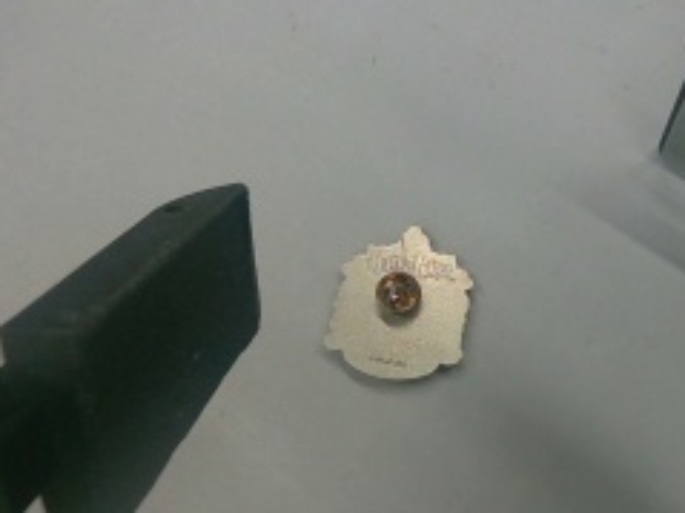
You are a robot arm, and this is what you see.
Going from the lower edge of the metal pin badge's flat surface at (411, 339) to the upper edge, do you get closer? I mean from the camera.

No.

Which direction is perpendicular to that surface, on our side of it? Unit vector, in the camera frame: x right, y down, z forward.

[-0.22, -0.41, -0.89]

